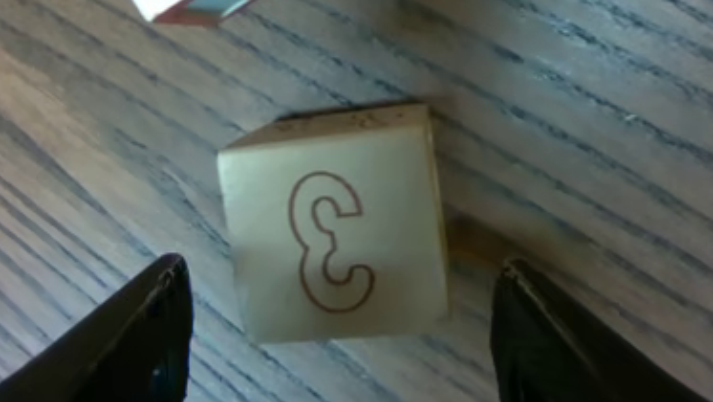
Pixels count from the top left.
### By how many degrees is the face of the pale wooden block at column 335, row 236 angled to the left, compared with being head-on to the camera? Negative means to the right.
8

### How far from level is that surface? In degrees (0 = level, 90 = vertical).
2°

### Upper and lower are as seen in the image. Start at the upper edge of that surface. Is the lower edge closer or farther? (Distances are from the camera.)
Farther

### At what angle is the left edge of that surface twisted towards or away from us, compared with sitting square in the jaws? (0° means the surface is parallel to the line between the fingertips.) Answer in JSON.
{"direction": "away", "degrees": 7}

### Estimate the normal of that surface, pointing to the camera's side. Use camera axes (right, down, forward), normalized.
x=-0.10, y=0.25, z=-0.96

